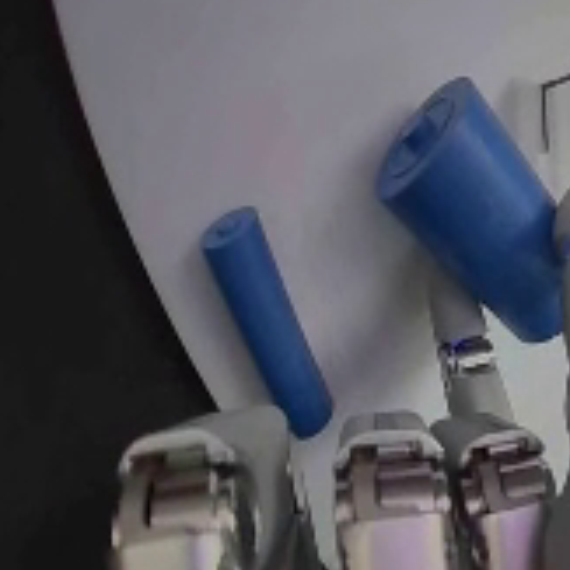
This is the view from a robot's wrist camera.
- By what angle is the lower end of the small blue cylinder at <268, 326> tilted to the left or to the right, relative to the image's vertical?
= 25° right.
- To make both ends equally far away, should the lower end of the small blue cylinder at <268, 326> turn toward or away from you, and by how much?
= Turn it 32° toward me.
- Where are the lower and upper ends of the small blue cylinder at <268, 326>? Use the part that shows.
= <319, 429> and <222, 217>
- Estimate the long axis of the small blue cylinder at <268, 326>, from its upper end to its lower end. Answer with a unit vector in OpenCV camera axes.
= [0.41, 0.78, 0.47]
